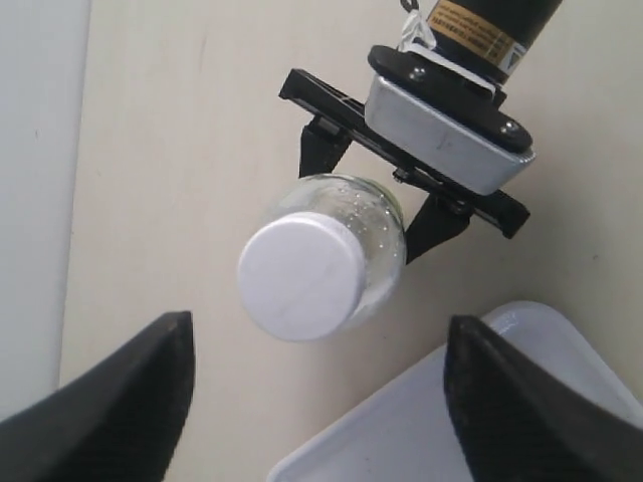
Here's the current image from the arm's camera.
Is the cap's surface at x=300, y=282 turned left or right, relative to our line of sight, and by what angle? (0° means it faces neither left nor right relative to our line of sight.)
left by 18°

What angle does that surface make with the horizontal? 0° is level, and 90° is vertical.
7°

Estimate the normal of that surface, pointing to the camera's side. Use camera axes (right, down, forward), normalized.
[-0.27, 0.03, -0.96]

